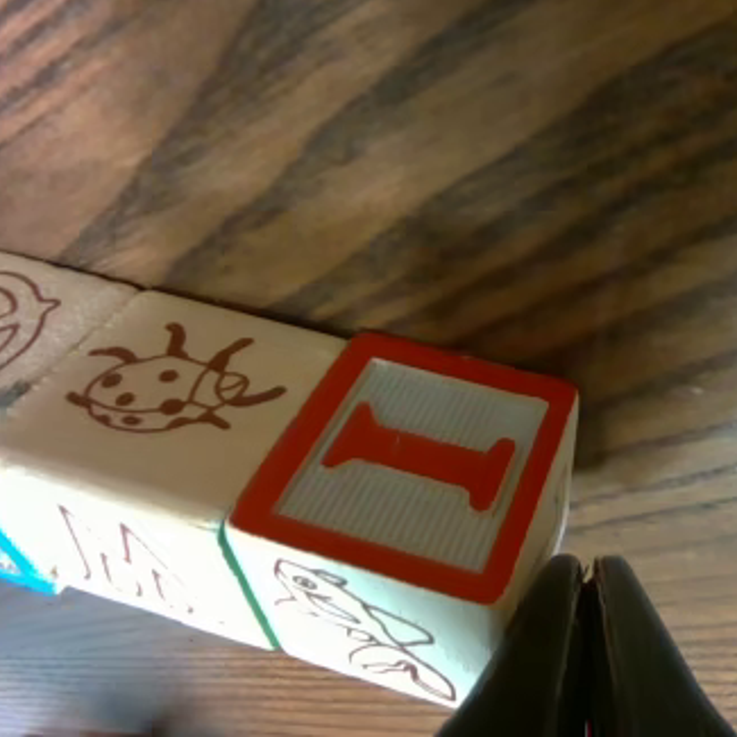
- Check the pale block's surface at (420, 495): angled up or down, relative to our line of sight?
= up
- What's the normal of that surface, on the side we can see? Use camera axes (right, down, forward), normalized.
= [-0.14, -0.64, -0.76]
